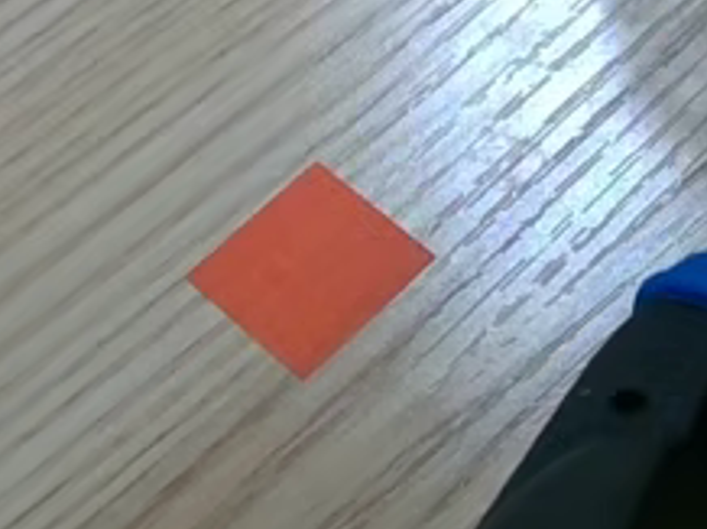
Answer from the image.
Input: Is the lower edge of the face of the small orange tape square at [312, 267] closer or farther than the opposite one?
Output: Closer.
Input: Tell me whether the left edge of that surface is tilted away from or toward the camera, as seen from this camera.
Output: Away from the camera.
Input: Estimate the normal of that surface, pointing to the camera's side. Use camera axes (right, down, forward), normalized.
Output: (-0.25, -0.40, -0.88)
